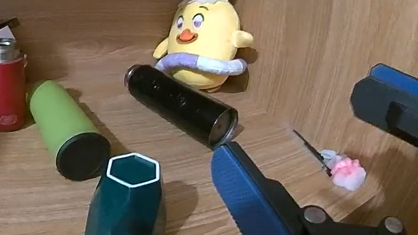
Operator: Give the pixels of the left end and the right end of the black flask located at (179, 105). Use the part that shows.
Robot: (126, 72) and (232, 138)
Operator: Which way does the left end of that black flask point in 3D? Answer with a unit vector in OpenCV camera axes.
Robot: [-0.74, -0.44, 0.51]
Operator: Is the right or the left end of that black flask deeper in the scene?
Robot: left
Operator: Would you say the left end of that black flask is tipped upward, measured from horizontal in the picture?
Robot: yes
